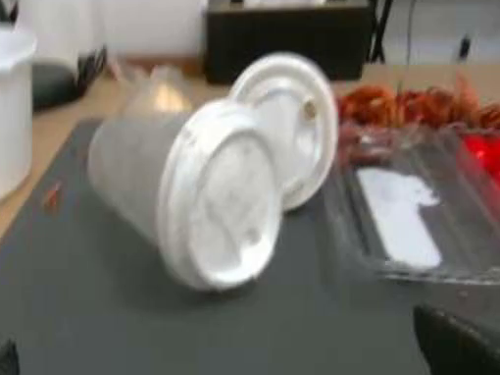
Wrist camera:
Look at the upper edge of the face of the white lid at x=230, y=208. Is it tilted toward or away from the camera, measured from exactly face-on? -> toward
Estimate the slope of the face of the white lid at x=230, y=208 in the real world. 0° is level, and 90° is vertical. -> 82 degrees
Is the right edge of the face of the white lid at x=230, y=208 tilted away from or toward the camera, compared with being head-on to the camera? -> away
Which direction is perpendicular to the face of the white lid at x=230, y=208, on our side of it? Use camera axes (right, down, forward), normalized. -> (0.63, 0.21, -0.74)
